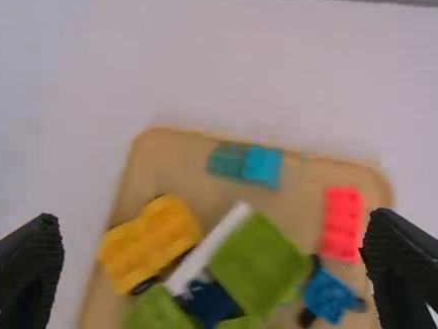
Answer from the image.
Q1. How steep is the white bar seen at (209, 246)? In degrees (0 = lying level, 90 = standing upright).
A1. 3 degrees

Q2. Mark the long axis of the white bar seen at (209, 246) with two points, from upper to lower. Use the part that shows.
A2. (247, 203) and (169, 291)

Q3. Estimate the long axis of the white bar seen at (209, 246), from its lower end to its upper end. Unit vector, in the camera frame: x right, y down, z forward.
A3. x=0.68, y=-0.74, z=0.01

